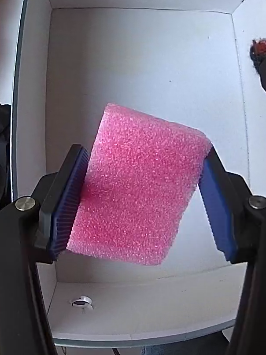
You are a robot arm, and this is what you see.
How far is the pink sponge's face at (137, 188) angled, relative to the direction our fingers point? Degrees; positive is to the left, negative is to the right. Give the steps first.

Normal (right, down, forward): [0.06, 0.29, -0.95]
Fingers: [0.02, -0.58, 0.82]
Result: -4

